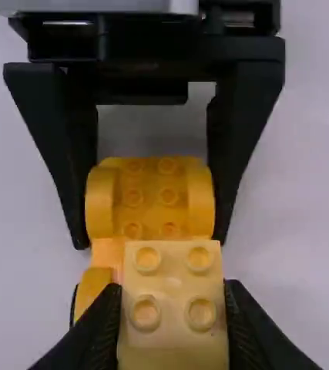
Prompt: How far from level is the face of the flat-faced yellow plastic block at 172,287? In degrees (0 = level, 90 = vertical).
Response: 6°

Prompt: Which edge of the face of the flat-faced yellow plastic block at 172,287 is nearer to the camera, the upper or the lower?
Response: lower

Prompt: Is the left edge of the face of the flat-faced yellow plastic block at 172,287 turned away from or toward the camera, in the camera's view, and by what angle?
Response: 0°

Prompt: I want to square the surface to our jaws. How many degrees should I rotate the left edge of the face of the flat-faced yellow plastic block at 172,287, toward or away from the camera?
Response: turn it away from the camera by 2°

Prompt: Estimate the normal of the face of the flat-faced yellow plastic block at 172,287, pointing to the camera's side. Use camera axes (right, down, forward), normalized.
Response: [-0.02, -0.54, -0.84]

